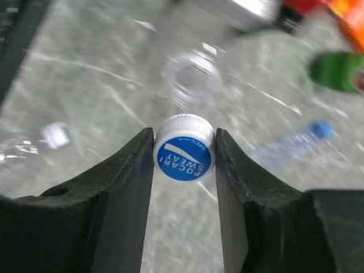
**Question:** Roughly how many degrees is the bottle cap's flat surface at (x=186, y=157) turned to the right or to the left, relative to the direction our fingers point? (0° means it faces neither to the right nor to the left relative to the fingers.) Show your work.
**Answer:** Normal (right, down, forward): x=-0.03, y=0.48, z=-0.88
Fingers: x=0.03, y=-0.84, z=0.54
Result: Right by 1°

